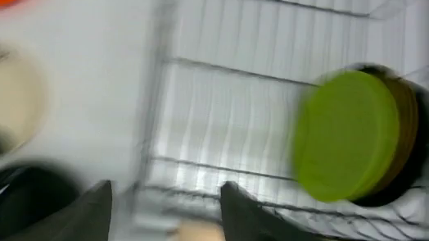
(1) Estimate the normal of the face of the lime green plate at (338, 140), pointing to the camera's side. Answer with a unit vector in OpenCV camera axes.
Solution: x=-0.93, y=-0.14, z=-0.33
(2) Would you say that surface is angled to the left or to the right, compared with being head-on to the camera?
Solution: To the left.
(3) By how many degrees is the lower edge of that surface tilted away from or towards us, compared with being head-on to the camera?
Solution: Towards us by 11°.
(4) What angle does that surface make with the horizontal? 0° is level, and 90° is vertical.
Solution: 83°.
